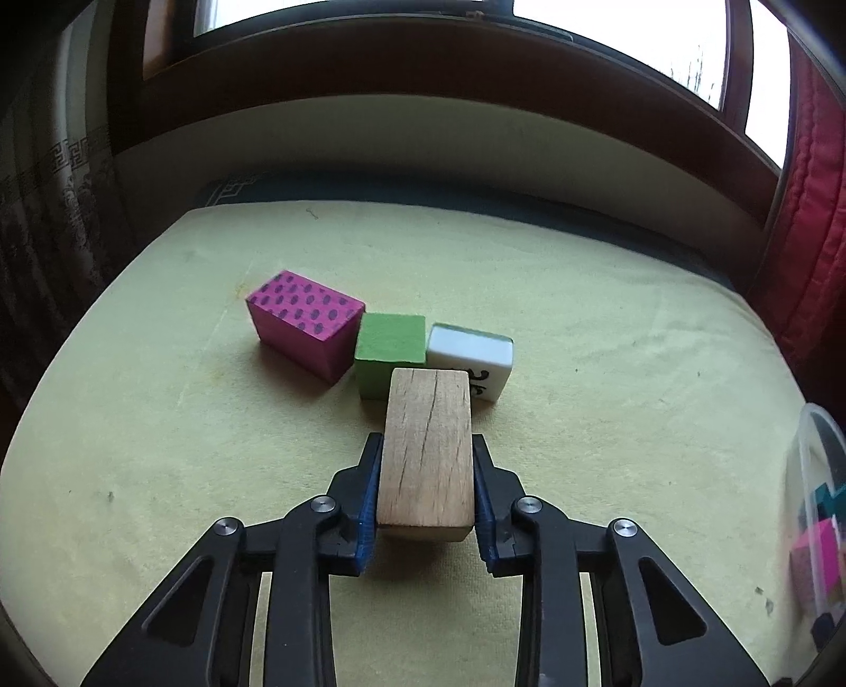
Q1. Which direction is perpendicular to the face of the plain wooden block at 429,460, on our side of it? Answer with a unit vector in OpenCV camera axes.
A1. (0.06, -0.70, -0.72)

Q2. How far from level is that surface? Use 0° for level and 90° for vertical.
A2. 1 degree

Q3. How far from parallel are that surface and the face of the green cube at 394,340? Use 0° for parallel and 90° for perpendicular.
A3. 6 degrees

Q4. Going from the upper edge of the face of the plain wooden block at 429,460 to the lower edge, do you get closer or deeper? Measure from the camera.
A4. closer

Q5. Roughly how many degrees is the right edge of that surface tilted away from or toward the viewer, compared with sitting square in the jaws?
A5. away from the viewer by 3 degrees

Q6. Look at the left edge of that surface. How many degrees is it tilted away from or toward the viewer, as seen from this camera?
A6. toward the viewer by 5 degrees

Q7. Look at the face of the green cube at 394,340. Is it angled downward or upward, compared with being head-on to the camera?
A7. upward

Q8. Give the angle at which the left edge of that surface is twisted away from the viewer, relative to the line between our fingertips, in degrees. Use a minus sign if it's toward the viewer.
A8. -1

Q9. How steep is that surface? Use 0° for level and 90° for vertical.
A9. 6 degrees

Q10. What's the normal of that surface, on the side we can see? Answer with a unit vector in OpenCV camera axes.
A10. (0.03, -0.62, -0.78)

